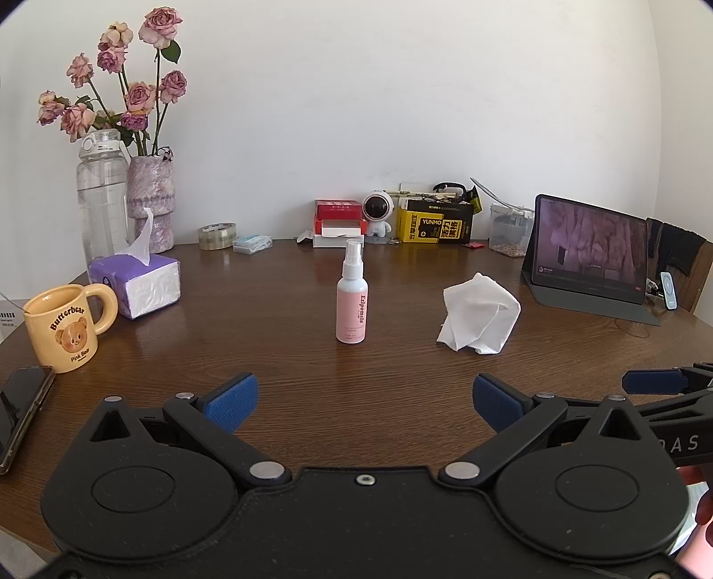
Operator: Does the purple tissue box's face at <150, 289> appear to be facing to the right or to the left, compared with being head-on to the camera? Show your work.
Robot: Normal (right, down, forward): x=0.92, y=0.20, z=-0.35
Result: To the right
